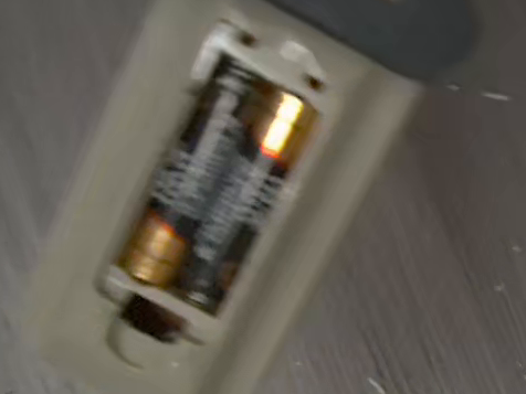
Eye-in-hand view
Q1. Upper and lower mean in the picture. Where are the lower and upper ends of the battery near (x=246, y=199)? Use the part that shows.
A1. (x=192, y=303) and (x=299, y=98)

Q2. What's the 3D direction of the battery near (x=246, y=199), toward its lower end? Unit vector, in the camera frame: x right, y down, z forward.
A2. [-0.47, 0.85, 0.23]

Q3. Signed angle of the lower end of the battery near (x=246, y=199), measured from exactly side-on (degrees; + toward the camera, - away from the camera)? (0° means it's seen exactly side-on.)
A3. -14

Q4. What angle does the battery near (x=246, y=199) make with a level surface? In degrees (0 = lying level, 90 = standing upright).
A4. 25°

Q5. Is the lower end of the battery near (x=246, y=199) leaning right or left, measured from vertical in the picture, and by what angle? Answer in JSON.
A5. {"direction": "left", "degrees": 28}

